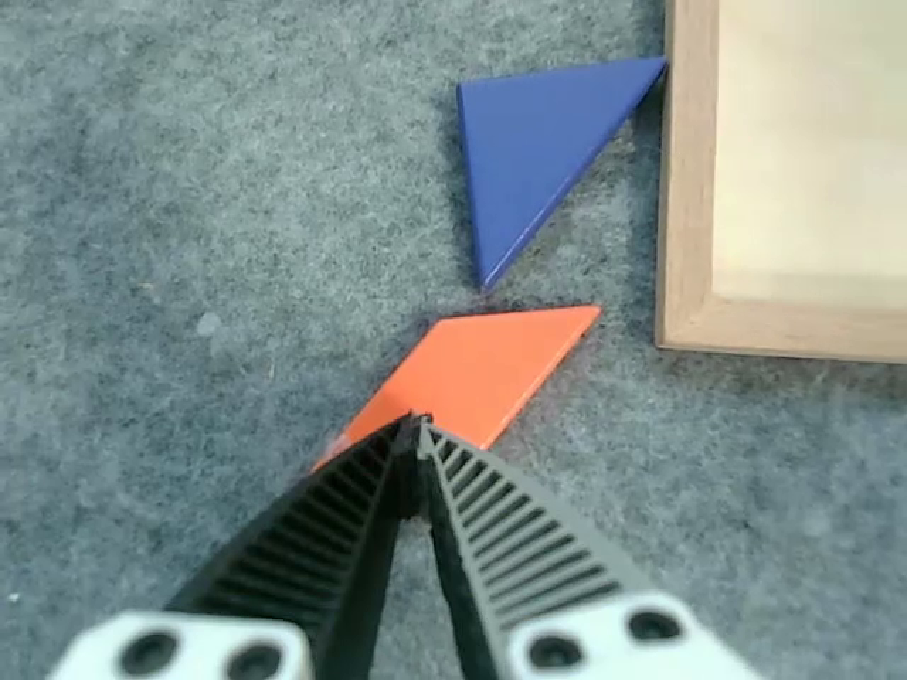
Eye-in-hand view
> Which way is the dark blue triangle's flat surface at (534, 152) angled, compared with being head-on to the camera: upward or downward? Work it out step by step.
Normal (right, down, forward): x=-0.10, y=-0.14, z=-0.99
Result: Up
